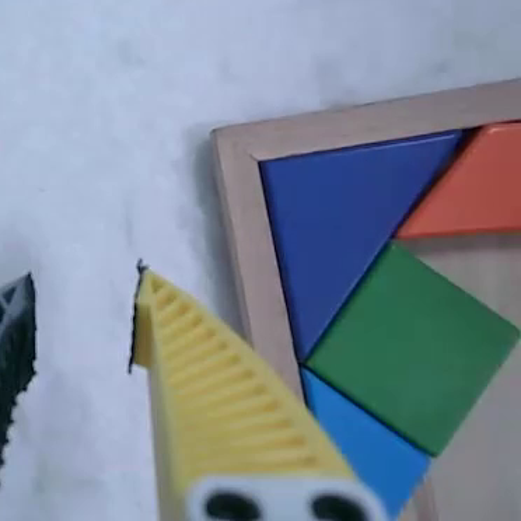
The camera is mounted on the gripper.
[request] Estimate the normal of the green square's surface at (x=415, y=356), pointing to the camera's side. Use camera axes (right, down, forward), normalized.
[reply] x=0.23, y=0.01, z=-0.97
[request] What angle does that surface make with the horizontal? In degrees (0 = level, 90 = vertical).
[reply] 1 deg
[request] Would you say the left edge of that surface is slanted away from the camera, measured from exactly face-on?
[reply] no
